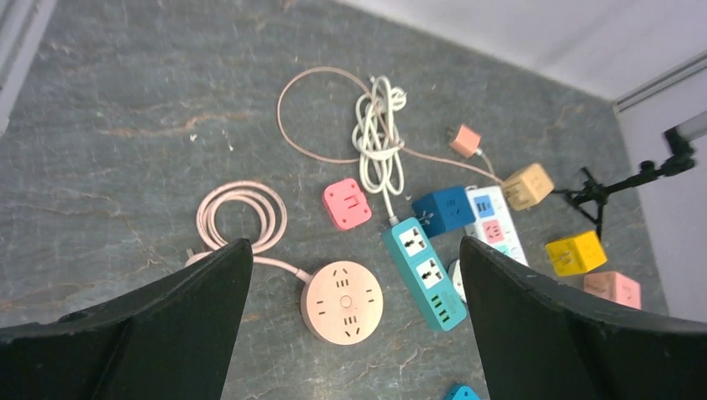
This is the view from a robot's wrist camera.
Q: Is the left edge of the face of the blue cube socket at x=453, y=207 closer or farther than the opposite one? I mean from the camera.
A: Closer
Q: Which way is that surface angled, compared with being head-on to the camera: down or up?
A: Up
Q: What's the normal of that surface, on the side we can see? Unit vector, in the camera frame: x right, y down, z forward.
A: [0.36, -0.30, -0.88]
